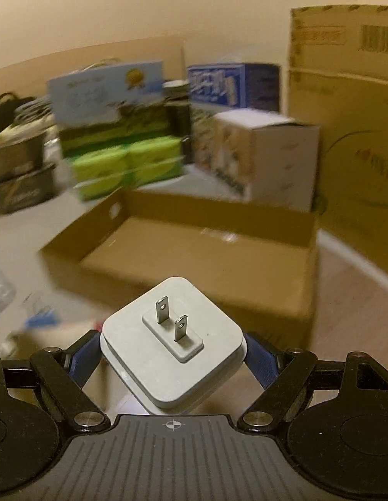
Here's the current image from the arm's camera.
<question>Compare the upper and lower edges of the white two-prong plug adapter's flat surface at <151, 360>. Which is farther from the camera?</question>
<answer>The upper edge.</answer>
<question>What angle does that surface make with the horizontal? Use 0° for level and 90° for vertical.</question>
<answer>10°.</answer>
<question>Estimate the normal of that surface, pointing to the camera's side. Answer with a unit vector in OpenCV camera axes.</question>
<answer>x=-0.01, y=-0.71, z=-0.71</answer>
